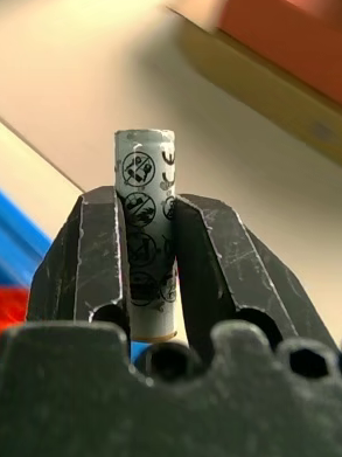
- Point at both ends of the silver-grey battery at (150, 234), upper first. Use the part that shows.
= (147, 130) and (153, 341)
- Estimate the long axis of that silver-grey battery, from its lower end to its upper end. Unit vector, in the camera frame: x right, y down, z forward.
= [-0.02, -0.99, -0.17]
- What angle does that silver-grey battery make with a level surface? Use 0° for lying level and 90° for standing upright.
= 37 degrees.
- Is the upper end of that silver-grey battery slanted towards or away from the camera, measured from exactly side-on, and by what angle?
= Towards the camera by 11 degrees.
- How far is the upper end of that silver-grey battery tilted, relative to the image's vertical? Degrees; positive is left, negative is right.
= 2
